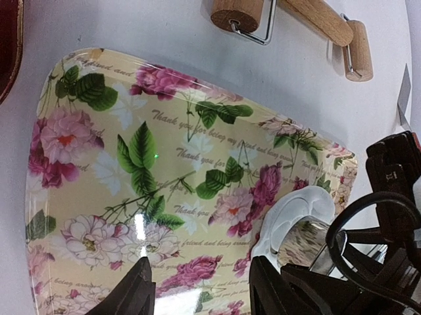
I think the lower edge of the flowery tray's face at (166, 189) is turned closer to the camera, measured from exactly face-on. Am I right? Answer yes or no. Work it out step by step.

Normal (right, down, forward): [0.47, 0.20, -0.86]
Result: No.

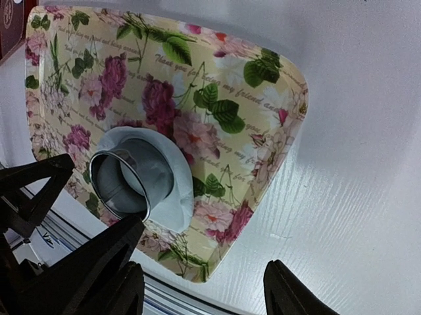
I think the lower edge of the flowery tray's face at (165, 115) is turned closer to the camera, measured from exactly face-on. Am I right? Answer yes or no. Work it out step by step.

Normal (right, down, forward): [-0.40, 0.38, -0.83]
Result: No.

